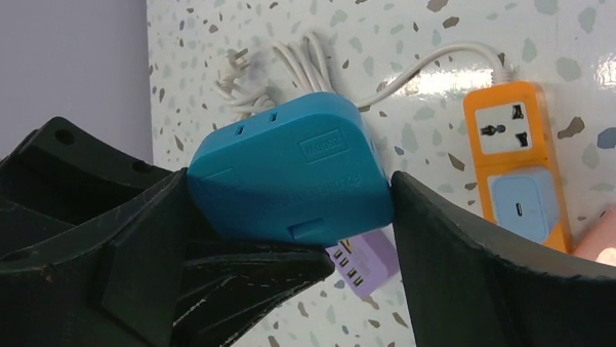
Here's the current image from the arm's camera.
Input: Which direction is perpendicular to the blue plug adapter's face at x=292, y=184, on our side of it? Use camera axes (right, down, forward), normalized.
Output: [-0.02, 0.54, -0.84]
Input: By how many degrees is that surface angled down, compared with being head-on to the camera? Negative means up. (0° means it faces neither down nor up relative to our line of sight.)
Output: 34
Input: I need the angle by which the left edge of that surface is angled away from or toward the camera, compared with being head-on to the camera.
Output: away by 4 deg
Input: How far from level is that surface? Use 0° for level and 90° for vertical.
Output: 44 deg
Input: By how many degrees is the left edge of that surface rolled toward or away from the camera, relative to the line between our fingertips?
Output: away by 3 deg
